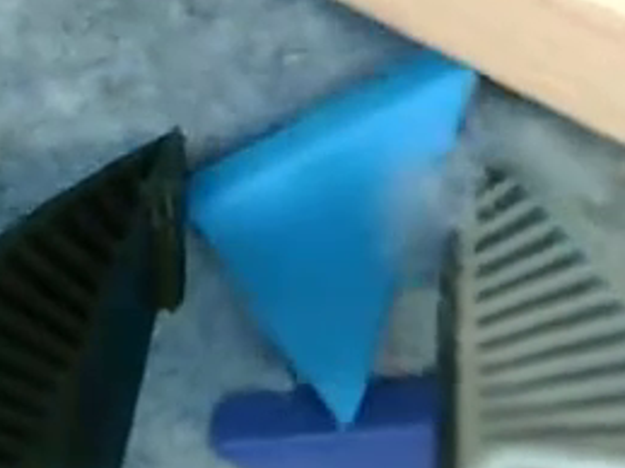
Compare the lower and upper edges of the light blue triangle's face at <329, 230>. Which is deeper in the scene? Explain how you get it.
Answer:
Normal (right, down, forward): x=0.02, y=0.59, z=-0.80
Result: the lower edge
